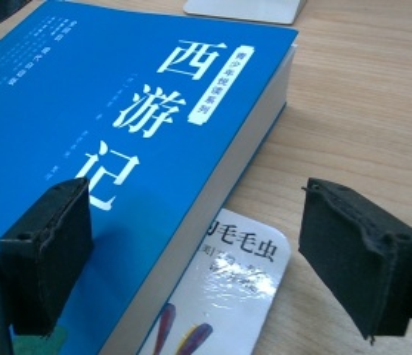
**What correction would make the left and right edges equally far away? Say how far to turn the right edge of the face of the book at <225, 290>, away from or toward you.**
turn it away from me by 4°

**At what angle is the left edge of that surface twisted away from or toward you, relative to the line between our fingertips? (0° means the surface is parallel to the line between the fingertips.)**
away by 14°

